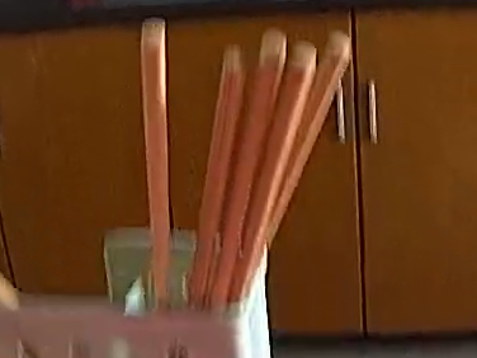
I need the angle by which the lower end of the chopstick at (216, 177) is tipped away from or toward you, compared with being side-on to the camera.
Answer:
away by 45°
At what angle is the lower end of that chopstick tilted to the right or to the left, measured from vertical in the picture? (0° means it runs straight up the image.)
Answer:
left by 9°
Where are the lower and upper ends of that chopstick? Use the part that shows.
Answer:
(197, 307) and (238, 47)
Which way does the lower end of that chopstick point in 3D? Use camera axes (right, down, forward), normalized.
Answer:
x=-0.13, y=0.72, z=0.68
